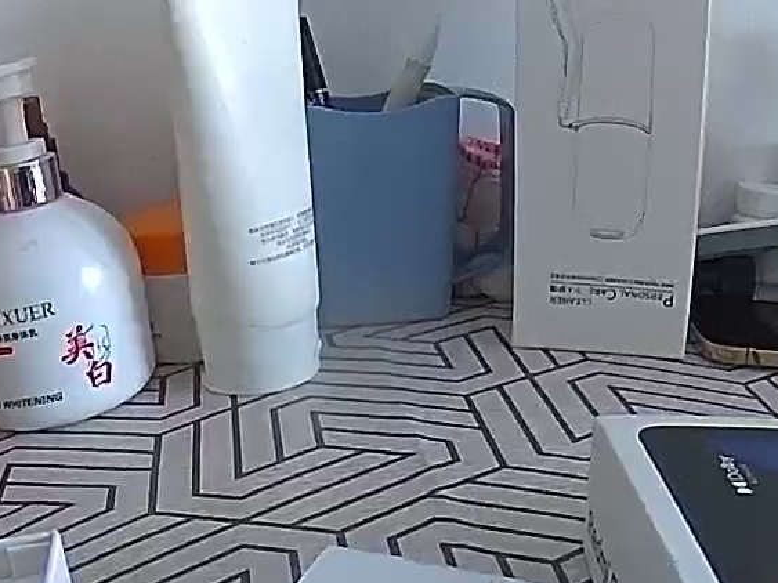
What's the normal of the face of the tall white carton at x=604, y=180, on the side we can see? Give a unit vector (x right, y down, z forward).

(-0.16, 0.30, -0.94)

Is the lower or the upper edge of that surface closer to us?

The upper edge

